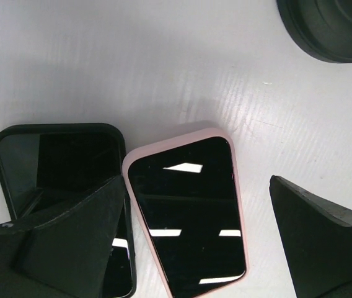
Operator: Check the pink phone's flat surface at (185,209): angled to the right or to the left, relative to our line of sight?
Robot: Right.
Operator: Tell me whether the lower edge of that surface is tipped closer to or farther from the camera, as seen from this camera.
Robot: Farther.
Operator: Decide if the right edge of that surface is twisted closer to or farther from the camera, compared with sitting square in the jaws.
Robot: Farther.
